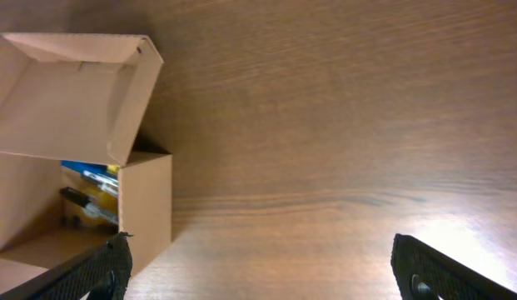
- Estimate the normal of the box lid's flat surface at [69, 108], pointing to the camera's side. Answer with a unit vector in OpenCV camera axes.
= x=-0.15, y=-0.38, z=-0.91
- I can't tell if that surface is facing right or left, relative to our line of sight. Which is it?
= Left.
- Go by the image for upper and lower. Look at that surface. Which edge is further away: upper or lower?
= The upper edge.
